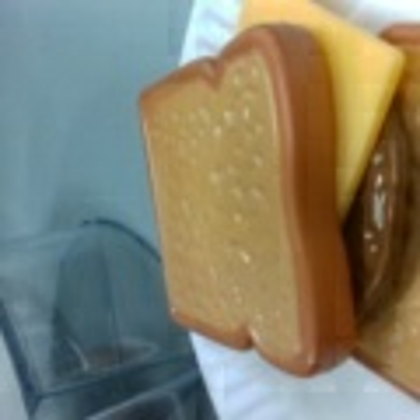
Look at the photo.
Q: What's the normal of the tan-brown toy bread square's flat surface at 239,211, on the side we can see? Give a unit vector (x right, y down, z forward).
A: [-0.86, 0.13, -0.50]
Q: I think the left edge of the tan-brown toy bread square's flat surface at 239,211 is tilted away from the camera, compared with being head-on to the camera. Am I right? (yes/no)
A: Yes
